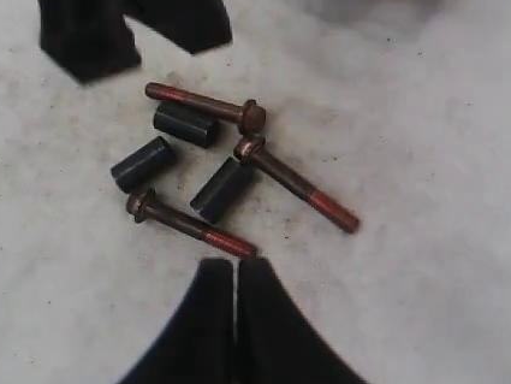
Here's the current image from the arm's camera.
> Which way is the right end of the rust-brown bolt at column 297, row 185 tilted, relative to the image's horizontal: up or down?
down
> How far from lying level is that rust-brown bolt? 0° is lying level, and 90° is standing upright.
4 degrees
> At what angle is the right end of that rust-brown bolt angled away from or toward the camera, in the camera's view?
8 degrees toward
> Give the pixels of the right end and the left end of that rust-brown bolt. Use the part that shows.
column 357, row 229 and column 239, row 142
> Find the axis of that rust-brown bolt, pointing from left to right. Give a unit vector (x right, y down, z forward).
x=0.78, y=0.60, z=-0.19
